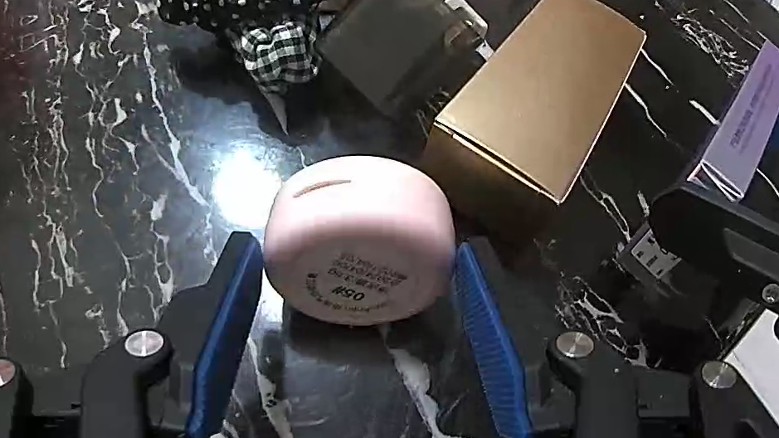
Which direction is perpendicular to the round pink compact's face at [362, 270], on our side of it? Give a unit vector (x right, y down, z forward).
[0.04, 0.75, -0.66]
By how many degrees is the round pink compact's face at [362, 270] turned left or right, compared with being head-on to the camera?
0°
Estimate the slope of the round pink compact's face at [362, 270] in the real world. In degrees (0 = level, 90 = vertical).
77°
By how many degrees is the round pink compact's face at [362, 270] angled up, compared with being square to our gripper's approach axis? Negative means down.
-21
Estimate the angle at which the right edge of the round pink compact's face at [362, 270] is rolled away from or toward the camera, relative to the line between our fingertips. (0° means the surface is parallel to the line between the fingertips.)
Toward the camera by 1°
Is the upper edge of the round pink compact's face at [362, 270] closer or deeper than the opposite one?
Closer
